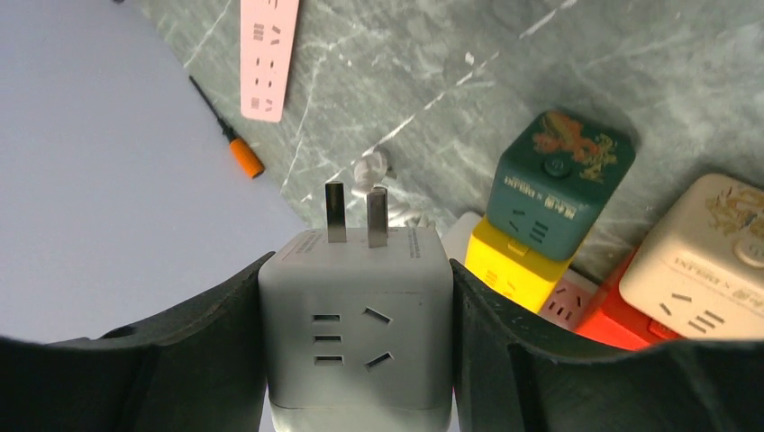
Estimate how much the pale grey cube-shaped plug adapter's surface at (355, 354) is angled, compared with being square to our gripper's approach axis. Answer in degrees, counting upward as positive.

41

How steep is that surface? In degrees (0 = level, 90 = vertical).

53 deg

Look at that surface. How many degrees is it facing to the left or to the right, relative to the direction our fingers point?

4 deg left

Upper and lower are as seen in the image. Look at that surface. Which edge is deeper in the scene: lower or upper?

Lower

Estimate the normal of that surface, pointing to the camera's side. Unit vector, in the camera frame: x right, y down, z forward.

x=-0.05, y=0.16, z=-0.99

